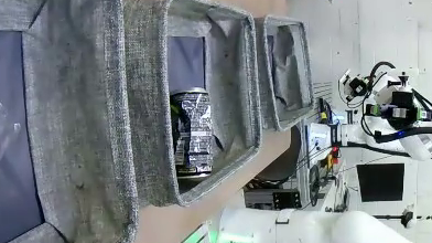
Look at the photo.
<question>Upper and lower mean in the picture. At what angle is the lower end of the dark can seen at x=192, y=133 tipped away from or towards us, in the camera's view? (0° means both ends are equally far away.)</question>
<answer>1° towards us</answer>
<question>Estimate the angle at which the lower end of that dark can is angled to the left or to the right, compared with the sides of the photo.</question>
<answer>6° to the right</answer>
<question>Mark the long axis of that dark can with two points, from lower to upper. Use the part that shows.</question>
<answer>x=197, y=177 and x=187, y=89</answer>
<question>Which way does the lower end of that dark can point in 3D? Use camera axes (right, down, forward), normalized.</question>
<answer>x=0.11, y=0.99, z=-0.03</answer>
